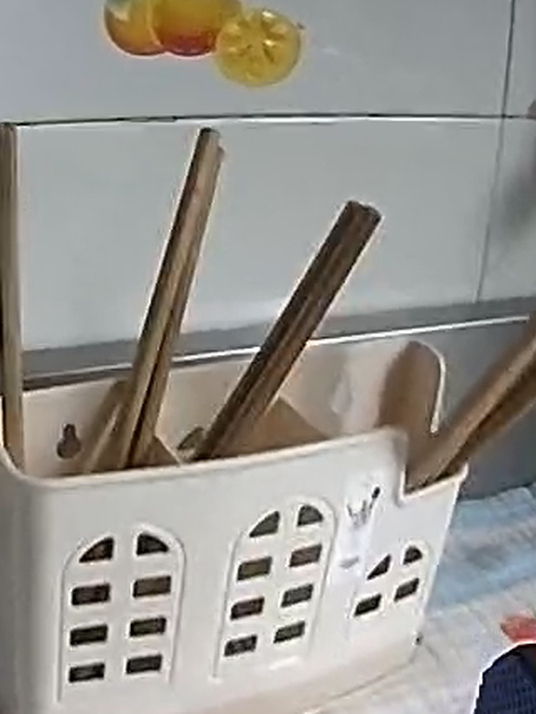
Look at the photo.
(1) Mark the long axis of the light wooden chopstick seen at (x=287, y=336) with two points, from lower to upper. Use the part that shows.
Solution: (x=204, y=467) and (x=368, y=205)
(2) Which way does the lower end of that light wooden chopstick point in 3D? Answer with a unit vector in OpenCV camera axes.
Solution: (-0.51, 0.81, 0.29)
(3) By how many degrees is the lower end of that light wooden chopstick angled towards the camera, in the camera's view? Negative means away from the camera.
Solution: -16
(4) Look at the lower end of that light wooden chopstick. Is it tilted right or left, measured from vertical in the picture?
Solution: left
